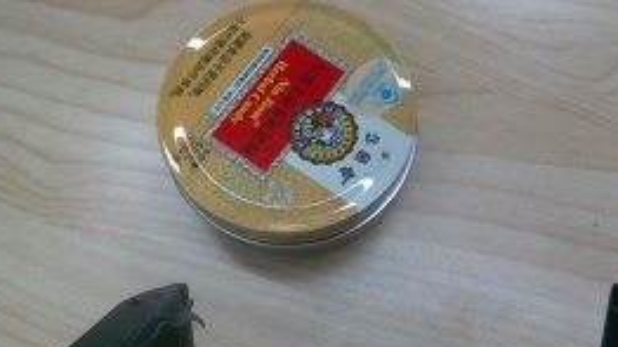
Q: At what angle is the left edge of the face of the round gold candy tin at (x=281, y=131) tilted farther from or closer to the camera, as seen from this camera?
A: Farther by 7°.
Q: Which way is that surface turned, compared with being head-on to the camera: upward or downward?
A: Up.
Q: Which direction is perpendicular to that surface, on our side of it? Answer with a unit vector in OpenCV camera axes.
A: x=-0.07, y=-0.41, z=-0.91
